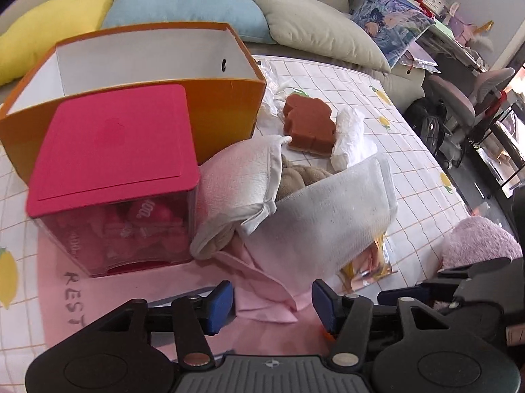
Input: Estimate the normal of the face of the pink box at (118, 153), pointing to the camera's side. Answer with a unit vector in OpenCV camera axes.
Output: [0.26, -0.55, -0.79]
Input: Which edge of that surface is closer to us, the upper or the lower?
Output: Lower.
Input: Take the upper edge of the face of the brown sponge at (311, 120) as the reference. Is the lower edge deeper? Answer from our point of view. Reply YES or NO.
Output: NO
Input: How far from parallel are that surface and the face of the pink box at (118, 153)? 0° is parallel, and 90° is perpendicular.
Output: 6°.
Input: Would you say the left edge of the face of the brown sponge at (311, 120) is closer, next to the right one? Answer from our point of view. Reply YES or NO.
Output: YES
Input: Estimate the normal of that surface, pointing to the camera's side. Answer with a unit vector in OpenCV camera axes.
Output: [0.16, -0.59, -0.79]
